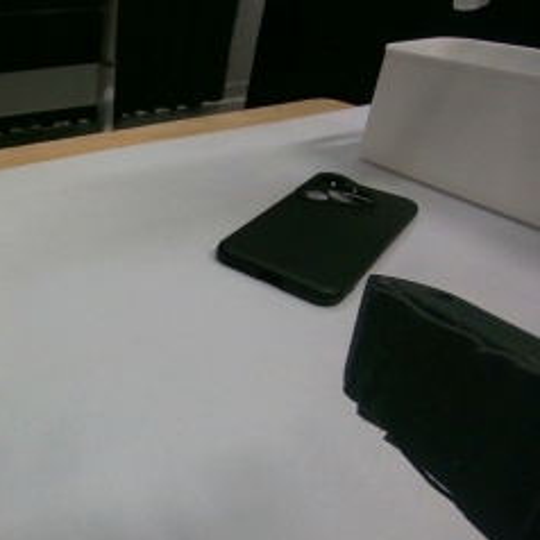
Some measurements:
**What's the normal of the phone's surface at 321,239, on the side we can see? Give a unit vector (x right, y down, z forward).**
(0.25, -0.81, -0.53)

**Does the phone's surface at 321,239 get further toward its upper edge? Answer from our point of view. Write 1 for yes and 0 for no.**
1

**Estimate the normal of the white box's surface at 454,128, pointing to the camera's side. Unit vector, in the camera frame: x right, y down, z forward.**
(-0.70, 0.31, -0.64)

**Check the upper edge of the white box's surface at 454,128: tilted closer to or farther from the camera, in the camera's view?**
closer to the camera

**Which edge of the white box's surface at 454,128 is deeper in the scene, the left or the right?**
the left edge

